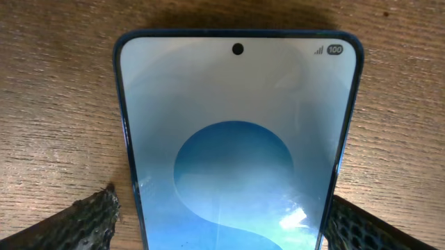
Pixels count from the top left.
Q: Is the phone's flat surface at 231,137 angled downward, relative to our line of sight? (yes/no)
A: Yes
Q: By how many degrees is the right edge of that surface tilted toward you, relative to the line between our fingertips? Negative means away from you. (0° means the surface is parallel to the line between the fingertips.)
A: 1
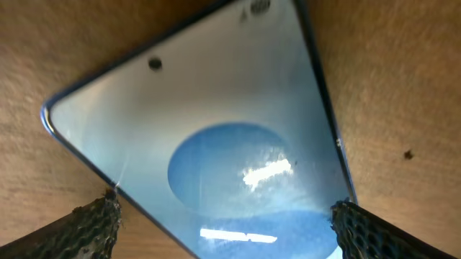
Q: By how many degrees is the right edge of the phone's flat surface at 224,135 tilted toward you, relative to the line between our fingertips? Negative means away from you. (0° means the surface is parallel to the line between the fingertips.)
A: -4
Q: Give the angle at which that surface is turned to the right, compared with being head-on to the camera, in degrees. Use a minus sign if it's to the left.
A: 3
